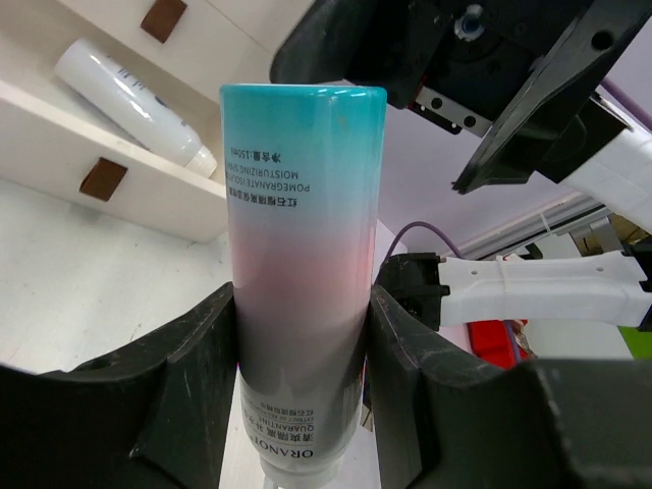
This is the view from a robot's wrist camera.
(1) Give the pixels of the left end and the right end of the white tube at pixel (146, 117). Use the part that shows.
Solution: (66, 50) and (212, 172)
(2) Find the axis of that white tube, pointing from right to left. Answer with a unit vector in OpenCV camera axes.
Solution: [-0.66, -0.58, -0.47]
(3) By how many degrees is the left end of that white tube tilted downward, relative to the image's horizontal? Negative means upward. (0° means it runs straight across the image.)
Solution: -40
